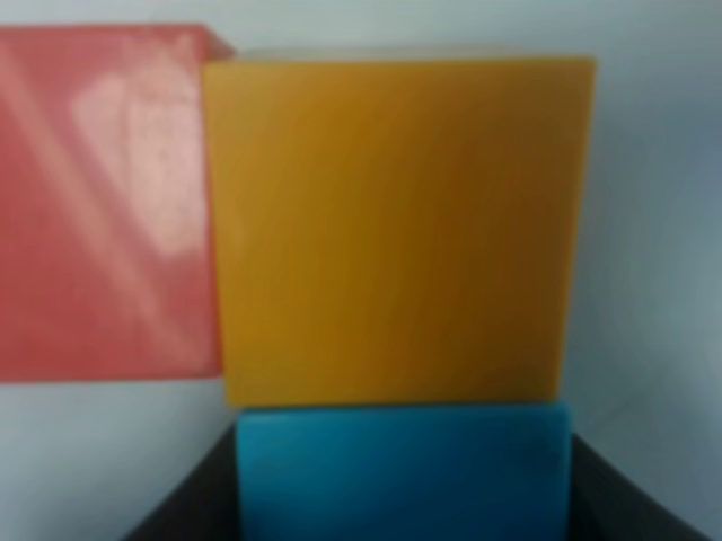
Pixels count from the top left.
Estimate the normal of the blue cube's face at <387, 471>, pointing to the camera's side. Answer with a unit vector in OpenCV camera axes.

x=0.00, y=0.17, z=-0.98

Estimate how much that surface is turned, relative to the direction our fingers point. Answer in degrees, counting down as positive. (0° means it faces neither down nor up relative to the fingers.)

-12

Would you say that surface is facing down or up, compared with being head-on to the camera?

down

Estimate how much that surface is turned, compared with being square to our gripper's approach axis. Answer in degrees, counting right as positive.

-1

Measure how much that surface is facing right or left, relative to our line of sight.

2 degrees right

